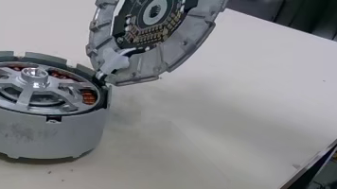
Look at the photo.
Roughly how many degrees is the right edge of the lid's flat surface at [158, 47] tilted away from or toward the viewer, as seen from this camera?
13 deg toward
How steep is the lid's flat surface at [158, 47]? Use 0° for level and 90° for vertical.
77 deg
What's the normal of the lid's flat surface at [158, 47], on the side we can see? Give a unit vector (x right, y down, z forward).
(-0.20, 0.04, -0.98)
